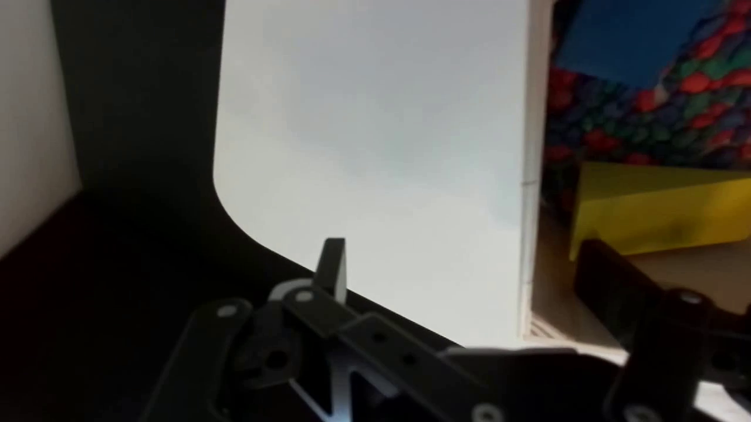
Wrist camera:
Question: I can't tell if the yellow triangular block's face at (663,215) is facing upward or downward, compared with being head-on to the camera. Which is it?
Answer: Downward.

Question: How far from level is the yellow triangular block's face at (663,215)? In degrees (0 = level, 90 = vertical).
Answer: 17°.

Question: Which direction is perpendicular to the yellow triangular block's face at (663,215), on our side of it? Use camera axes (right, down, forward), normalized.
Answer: (-0.06, 0.52, -0.85)

